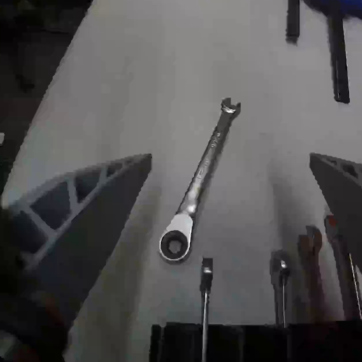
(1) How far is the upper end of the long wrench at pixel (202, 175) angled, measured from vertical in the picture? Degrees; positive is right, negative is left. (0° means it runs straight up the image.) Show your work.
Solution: Ends: upper (234, 99); lower (166, 260)
Result: 23
